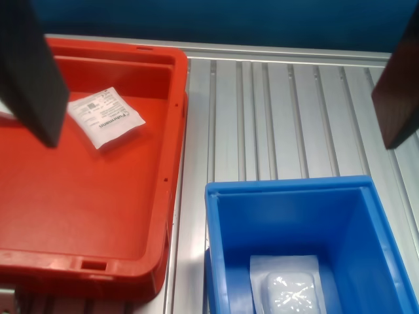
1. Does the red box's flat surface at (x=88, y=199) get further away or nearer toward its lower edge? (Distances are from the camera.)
Nearer
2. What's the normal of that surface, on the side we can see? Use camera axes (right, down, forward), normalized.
(0.07, -0.57, -0.82)
